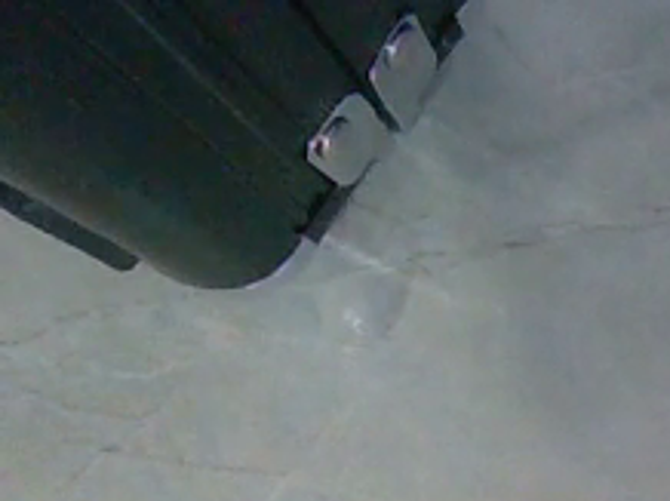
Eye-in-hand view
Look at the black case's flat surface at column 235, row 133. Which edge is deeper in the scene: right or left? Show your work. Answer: Normal (right, down, forward): x=0.73, y=0.55, z=-0.40
Result: right
